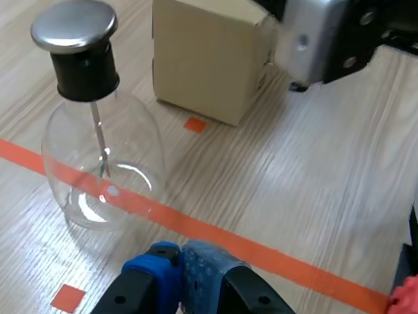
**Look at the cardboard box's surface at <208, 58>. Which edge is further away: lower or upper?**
Lower

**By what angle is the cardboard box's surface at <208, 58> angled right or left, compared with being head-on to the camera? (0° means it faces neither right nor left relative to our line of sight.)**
29° left

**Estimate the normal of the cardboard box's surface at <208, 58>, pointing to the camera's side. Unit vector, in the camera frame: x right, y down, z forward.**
[-0.44, 0.58, -0.68]

